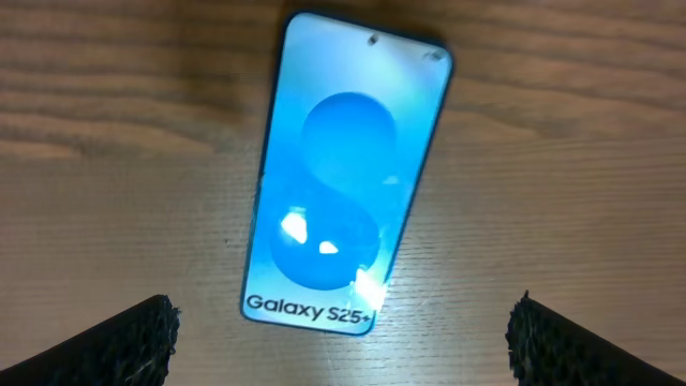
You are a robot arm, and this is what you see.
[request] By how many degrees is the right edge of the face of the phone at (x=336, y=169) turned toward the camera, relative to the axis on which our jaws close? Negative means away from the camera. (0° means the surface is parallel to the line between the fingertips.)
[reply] -4
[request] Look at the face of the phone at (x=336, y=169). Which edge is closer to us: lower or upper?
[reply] the upper edge
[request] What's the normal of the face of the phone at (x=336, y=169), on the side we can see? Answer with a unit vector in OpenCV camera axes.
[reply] x=0.06, y=0.35, z=-0.94
